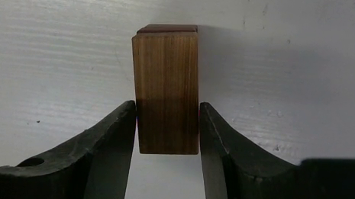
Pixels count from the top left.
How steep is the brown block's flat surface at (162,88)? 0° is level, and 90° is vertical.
3°
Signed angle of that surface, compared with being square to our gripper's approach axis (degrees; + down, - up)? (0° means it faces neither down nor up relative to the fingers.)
-36
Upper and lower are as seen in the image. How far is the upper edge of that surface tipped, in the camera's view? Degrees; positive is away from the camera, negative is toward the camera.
-17
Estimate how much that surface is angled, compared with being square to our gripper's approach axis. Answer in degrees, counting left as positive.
8
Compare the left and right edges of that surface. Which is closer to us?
right
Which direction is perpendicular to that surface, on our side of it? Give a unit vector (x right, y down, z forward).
[-0.12, 0.32, -0.94]
